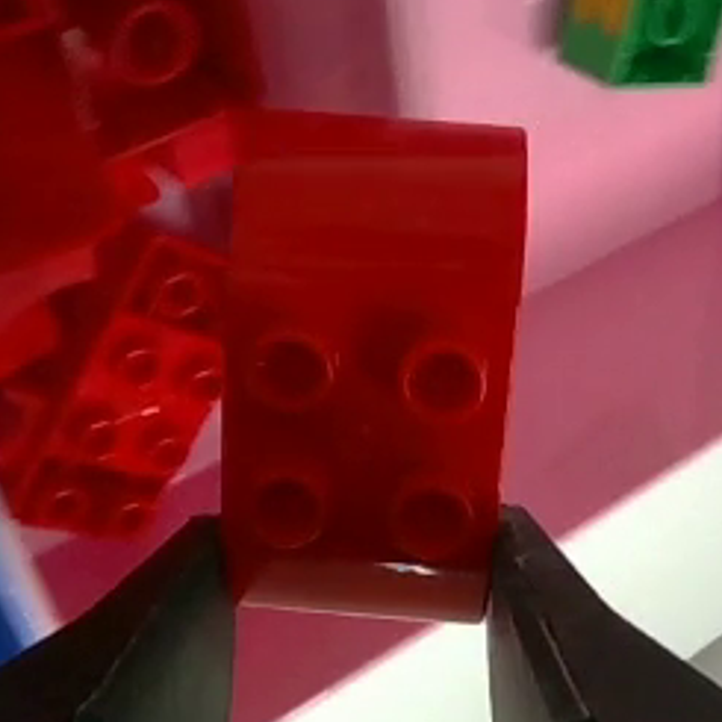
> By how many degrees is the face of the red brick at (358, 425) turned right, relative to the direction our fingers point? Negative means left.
-2
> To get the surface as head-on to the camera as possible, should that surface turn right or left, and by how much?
Turn it 4 degrees right
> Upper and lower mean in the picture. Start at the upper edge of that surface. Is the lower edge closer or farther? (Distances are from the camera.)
Farther
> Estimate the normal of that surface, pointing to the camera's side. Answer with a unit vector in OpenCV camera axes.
x=-0.07, y=0.24, z=-0.97
